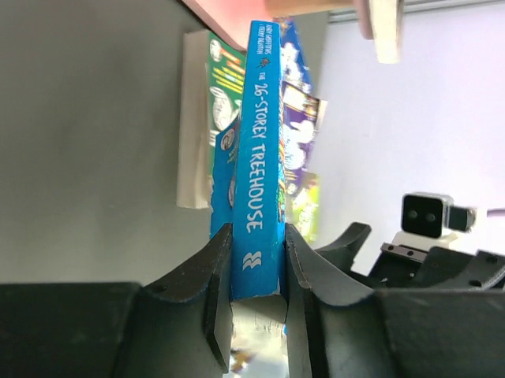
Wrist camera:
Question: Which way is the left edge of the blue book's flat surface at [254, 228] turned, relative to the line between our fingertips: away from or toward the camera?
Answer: Away

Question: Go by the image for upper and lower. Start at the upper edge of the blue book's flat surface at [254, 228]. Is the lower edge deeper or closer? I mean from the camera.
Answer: Closer

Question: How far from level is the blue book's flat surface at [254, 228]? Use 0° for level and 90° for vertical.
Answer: 84°

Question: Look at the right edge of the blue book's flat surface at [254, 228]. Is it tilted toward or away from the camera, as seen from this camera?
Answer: Toward

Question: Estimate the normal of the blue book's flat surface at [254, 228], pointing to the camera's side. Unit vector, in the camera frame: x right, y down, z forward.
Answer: (-0.24, -0.50, -0.83)

